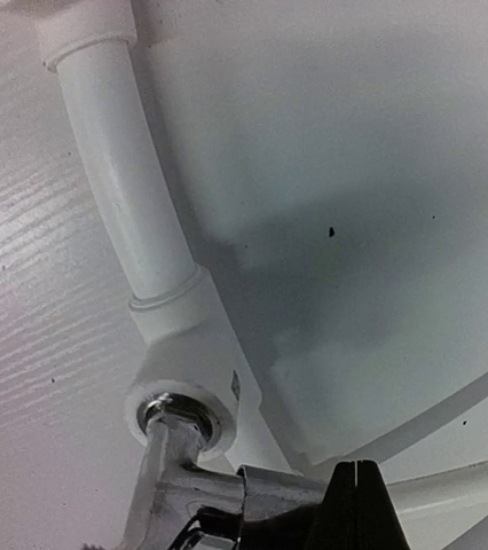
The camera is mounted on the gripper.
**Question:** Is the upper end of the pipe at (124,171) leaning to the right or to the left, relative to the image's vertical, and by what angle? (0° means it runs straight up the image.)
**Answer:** 18 deg to the left.

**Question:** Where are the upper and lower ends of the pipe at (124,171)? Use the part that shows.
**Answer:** (90,44) and (170,292)

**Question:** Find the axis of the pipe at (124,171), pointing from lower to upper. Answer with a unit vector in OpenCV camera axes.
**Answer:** x=-0.32, y=-0.88, z=-0.34

